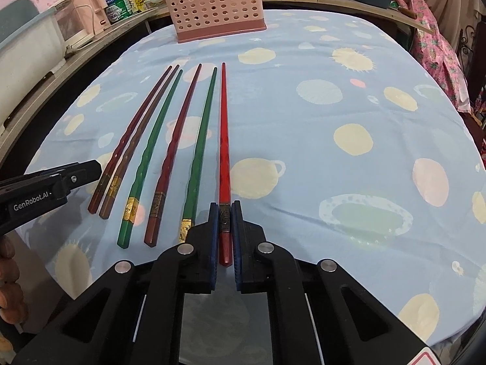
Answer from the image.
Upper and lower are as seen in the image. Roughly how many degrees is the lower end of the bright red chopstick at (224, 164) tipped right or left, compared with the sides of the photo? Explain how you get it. Ends: lower (226, 266); upper (223, 62)
Result: right by 1 degree
